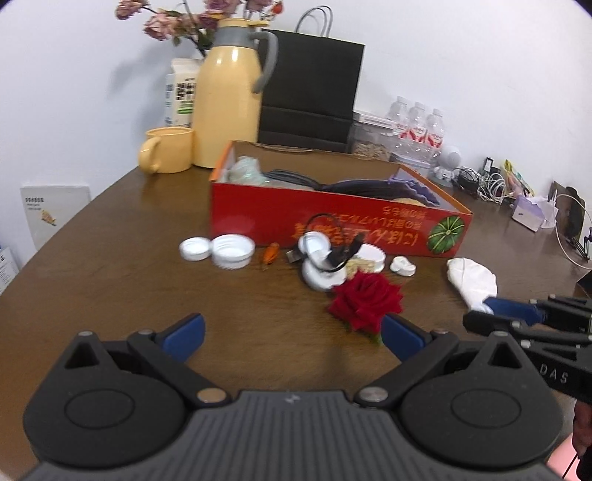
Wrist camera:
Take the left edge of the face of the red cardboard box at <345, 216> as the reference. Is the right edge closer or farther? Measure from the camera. Farther.
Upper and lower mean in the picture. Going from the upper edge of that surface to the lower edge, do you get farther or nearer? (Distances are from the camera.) Farther.
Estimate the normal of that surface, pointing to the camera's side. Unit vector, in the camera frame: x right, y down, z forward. (0.12, 0.55, -0.83)
